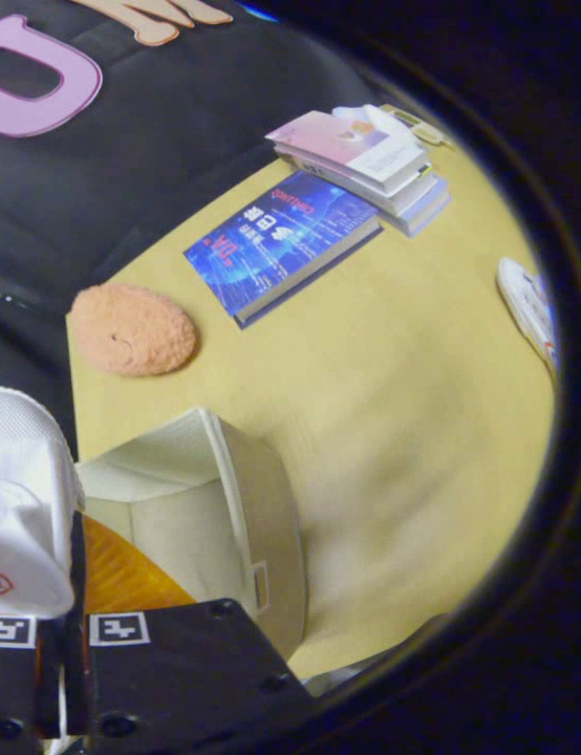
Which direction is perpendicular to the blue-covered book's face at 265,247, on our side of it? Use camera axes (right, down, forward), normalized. (-0.25, -0.37, -0.89)
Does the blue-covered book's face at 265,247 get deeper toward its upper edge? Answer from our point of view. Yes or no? Yes.
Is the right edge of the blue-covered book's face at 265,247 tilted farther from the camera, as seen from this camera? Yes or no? No.
